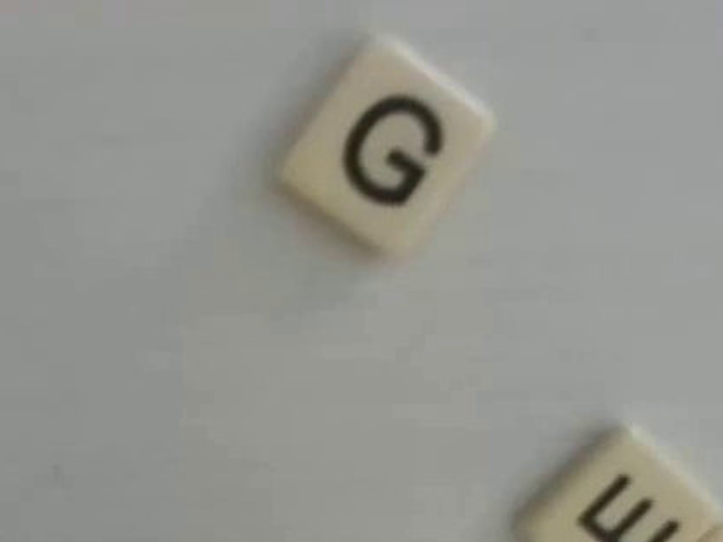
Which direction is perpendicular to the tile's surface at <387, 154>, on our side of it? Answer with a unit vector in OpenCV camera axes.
x=0.30, y=0.03, z=-0.95
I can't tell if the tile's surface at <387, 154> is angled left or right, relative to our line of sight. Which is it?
right
